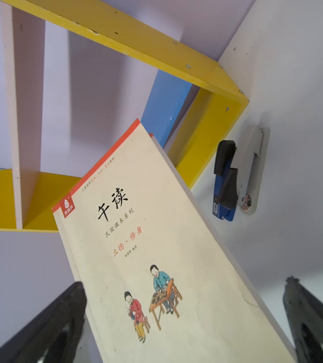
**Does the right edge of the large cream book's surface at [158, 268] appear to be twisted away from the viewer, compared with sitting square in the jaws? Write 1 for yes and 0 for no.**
0

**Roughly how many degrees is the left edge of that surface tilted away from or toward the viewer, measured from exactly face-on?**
35° away from the viewer.

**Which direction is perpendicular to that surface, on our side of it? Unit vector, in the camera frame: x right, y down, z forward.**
x=-0.56, y=-0.19, z=-0.80

